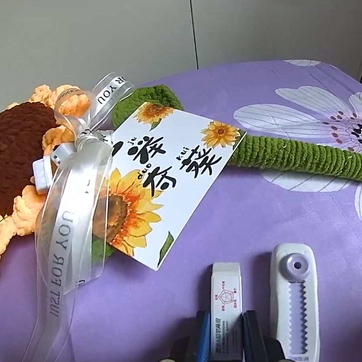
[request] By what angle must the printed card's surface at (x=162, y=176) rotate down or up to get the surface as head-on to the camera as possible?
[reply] turn it 36 degrees down
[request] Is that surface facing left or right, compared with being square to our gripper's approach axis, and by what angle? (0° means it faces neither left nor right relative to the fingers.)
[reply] 3 degrees right
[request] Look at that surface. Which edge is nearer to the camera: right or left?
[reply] right
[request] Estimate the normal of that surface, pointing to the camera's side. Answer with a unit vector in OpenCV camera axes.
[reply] (-0.11, -0.56, -0.82)
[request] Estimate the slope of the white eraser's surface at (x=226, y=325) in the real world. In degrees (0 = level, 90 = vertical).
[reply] 1 degree
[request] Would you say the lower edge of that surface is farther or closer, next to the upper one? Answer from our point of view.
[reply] closer
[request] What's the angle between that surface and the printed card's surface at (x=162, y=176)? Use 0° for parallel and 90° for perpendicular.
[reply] 9 degrees
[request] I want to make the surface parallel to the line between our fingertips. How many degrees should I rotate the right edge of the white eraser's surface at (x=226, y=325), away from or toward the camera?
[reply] turn it 2 degrees away from the camera
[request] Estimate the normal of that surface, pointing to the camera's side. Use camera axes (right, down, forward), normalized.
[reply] (-0.18, -0.67, -0.72)
